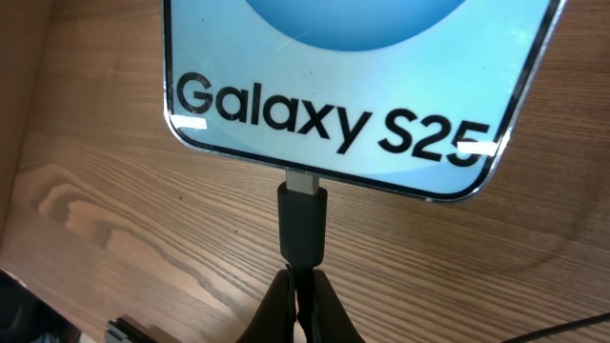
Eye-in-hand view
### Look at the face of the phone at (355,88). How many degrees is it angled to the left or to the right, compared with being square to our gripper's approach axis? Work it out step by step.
Normal (right, down, forward): x=-0.23, y=0.29, z=-0.93
Fingers: x=0.00, y=-0.42, z=0.91
Result: 13 deg left

